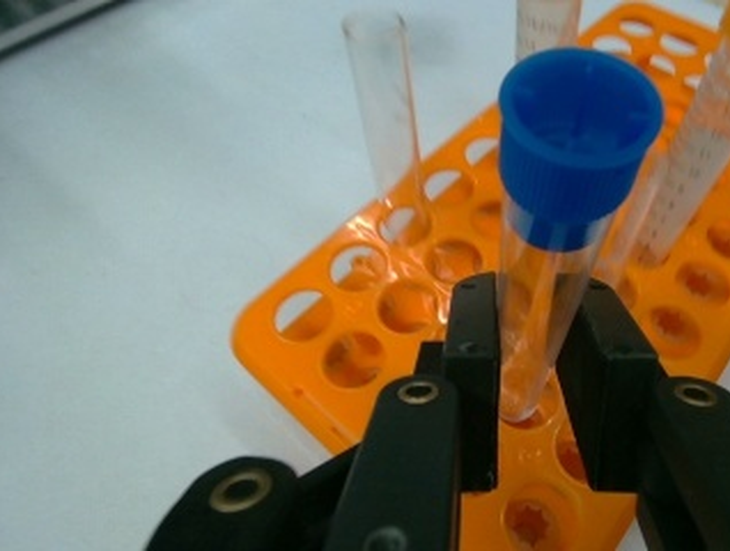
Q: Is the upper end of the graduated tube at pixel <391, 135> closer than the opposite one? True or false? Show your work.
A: Ends: upper <373, 11>; lower <407, 245>
Axis, lower to upper (right, down, forward): x=-0.16, y=-0.60, z=-0.78
Result: true
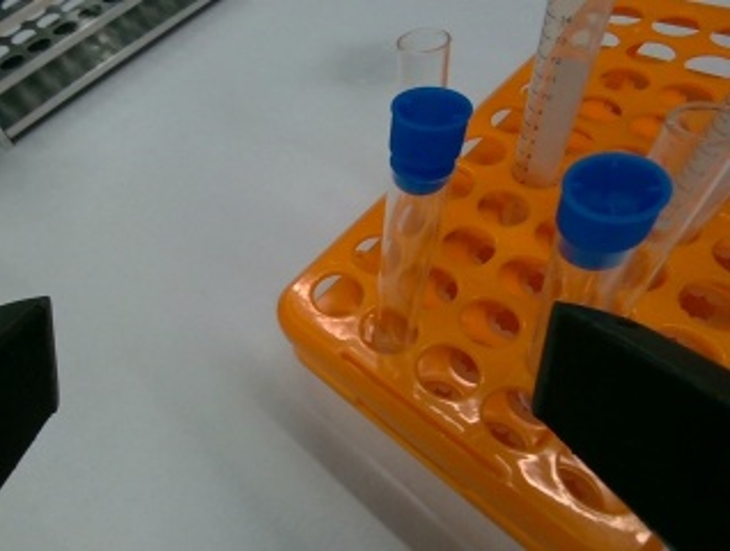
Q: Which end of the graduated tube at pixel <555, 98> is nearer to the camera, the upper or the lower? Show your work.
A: Ends: lower <532, 185>; upper <581, 0>
Axis, upper to lower (right, down, forward): x=0.07, y=0.58, z=0.82
Result: upper
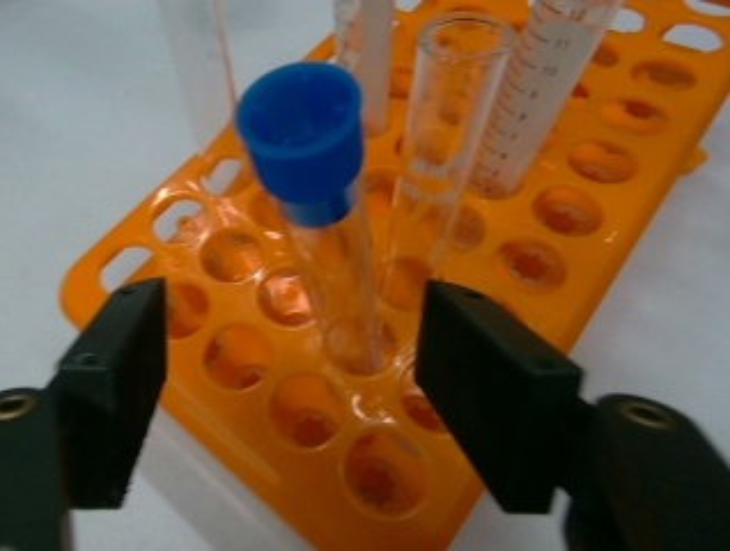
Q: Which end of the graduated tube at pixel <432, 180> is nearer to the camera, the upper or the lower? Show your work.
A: Ends: lower <395, 324>; upper <474, 14>
Axis, upper to lower (right, down, forward): x=-0.07, y=0.56, z=0.82
Result: upper
